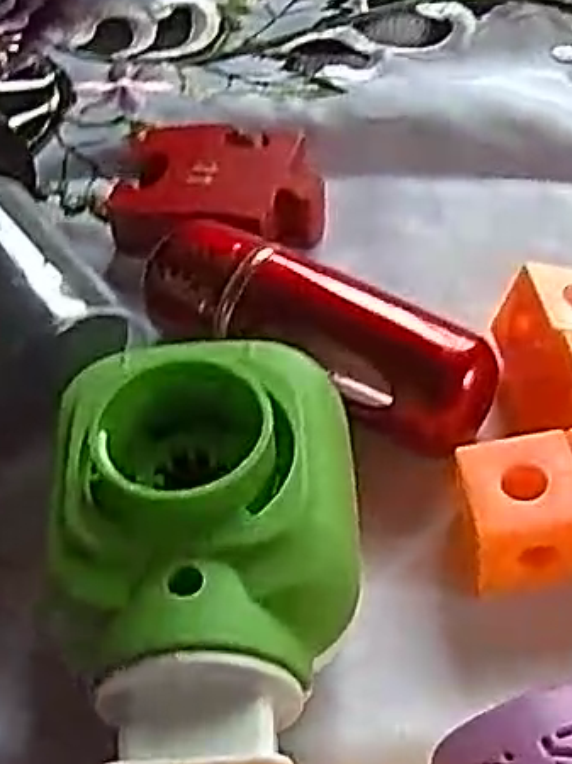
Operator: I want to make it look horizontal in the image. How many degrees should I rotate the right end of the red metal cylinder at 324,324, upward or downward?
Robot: turn it 27 degrees up
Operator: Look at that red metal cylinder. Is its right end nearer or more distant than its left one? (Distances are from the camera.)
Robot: nearer
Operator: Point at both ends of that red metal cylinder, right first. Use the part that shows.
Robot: 488,412 and 157,241
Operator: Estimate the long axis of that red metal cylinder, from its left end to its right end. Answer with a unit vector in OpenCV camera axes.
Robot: [0.82, 0.45, -0.36]
